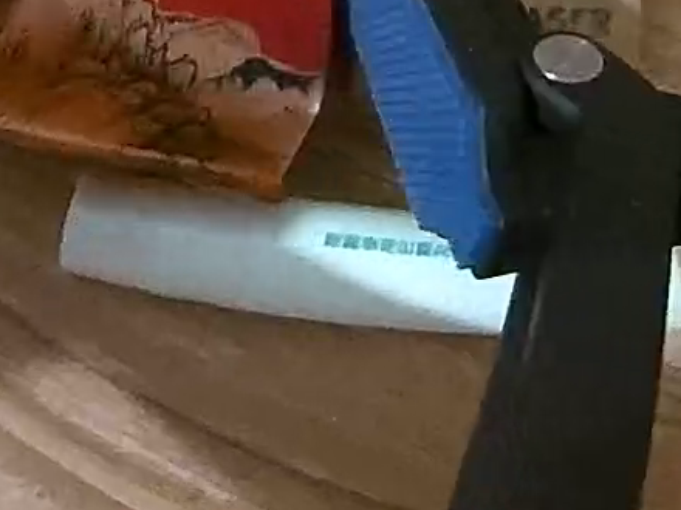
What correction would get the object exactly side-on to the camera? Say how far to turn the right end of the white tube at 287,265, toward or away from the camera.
Turn it toward the camera by 2 degrees.

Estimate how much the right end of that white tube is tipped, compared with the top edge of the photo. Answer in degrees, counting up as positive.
-10

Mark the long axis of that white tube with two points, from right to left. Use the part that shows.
511,294 and 67,215

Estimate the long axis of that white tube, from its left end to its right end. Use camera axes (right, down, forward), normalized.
[0.98, 0.20, 0.09]

